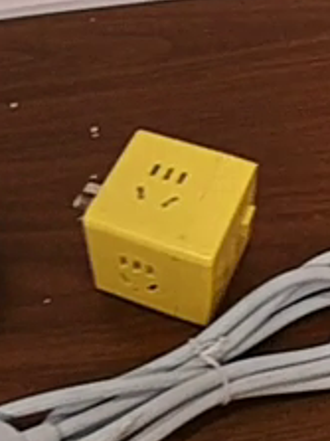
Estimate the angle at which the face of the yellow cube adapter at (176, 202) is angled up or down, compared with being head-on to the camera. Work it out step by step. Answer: Normal (right, down, forward): (-0.03, -0.59, -0.80)
Result: Up by 38°.
